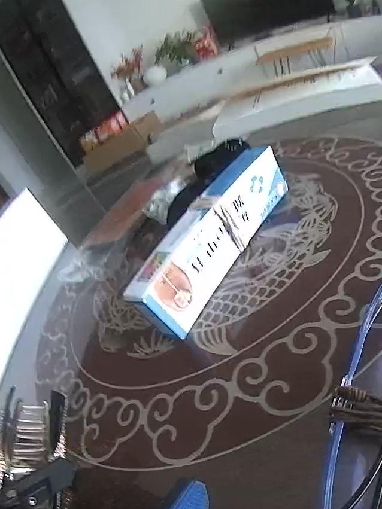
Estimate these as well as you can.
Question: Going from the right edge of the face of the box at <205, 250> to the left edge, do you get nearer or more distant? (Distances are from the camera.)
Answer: nearer

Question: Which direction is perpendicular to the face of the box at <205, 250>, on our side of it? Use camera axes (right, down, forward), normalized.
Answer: (0.63, 0.03, -0.78)

